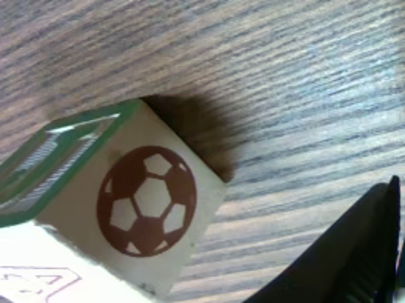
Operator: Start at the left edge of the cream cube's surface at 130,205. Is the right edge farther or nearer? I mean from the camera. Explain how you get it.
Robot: Normal (right, down, forward): [0.63, -0.12, -0.77]
Result: farther
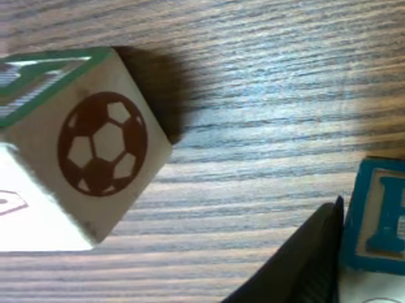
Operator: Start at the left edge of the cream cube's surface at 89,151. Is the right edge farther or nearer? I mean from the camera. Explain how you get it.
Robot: Normal (right, down, forward): [0.78, 0.00, -0.63]
Result: farther
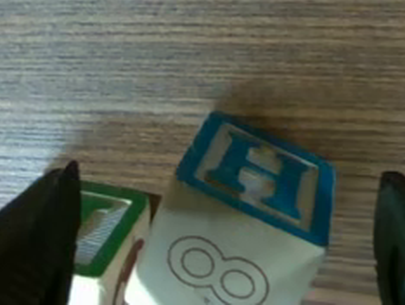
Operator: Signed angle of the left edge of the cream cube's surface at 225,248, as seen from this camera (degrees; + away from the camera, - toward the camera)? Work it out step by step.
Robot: Normal (right, down, forward): [-0.15, 0.20, -0.97]
Result: 7
